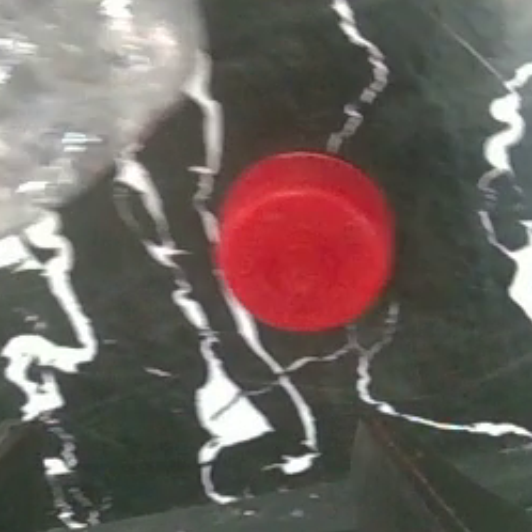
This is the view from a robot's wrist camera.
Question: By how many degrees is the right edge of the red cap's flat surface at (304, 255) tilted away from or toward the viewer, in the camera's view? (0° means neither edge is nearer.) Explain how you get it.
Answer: Normal (right, down, forward): x=-0.11, y=0.48, z=-0.87
Result: toward by 5°

